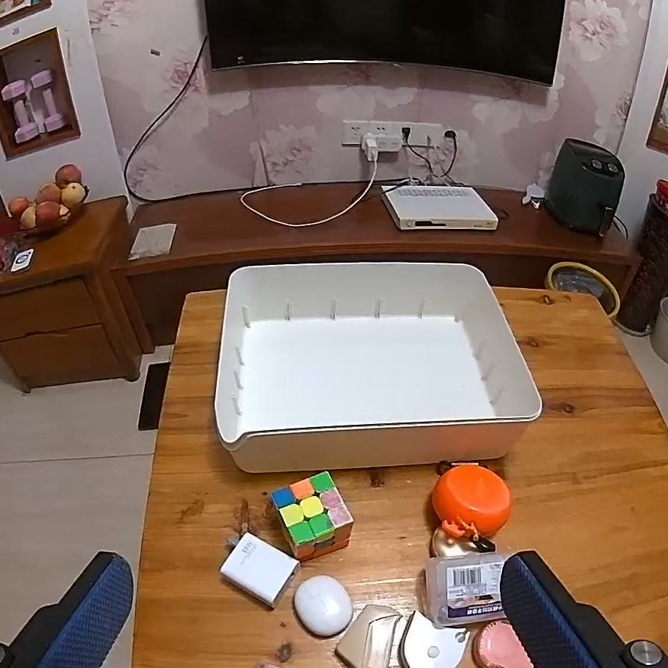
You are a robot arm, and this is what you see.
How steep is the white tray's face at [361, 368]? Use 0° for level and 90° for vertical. 1 degree.
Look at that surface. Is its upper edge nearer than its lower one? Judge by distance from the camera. No.
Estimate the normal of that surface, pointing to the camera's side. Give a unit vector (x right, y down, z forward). [0.03, -0.71, -0.70]
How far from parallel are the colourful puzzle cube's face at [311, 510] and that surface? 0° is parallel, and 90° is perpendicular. 0 degrees.
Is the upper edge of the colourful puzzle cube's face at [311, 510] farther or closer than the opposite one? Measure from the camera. Farther.
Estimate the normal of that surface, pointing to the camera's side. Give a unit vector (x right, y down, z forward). [0.04, -0.71, -0.70]
